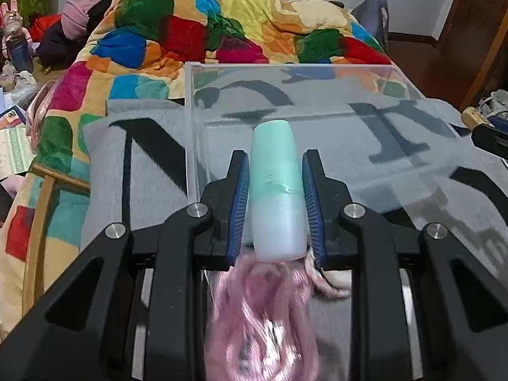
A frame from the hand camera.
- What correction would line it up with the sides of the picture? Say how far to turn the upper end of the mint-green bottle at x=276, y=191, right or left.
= turn it right by 4°
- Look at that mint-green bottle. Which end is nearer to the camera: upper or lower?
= lower
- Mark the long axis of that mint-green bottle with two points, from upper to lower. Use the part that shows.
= x=271, y=120 and x=281, y=262
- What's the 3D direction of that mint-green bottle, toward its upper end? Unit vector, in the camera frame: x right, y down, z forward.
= x=-0.02, y=-0.92, z=0.39
